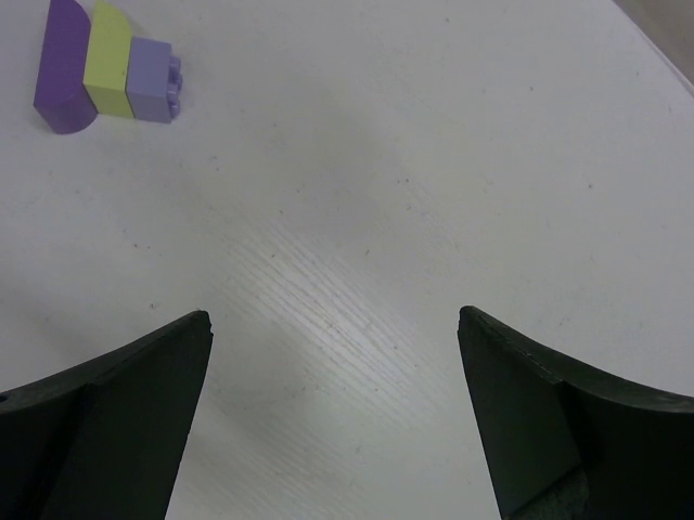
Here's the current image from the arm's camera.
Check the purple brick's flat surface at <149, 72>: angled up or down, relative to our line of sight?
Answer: up
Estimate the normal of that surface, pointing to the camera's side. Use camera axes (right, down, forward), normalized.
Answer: [0.30, -0.14, -0.94]
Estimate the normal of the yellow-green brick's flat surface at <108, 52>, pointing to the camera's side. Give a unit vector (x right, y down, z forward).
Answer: [0.31, -0.15, -0.94]
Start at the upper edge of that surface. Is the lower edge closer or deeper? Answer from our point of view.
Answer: closer
